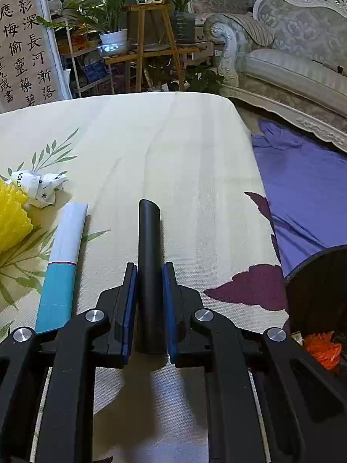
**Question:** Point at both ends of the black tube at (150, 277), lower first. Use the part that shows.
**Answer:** (151, 355) and (149, 199)

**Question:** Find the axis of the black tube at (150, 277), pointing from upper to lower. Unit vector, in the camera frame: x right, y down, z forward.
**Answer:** x=0.07, y=0.81, z=-0.58

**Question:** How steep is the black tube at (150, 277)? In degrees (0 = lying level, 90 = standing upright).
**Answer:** 1 deg.

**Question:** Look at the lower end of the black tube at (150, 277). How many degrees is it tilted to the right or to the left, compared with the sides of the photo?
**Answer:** 1 deg to the right.

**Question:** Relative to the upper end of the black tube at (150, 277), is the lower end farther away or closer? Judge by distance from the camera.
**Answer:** Closer.

